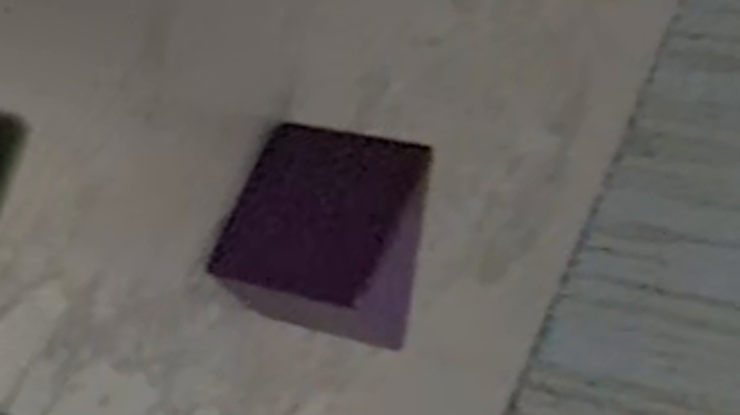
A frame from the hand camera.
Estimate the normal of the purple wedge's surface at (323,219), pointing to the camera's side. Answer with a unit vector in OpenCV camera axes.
x=-0.19, y=-0.30, z=-0.94

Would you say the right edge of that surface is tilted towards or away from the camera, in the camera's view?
Towards

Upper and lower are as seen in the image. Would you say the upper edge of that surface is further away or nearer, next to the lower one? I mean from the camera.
Further away

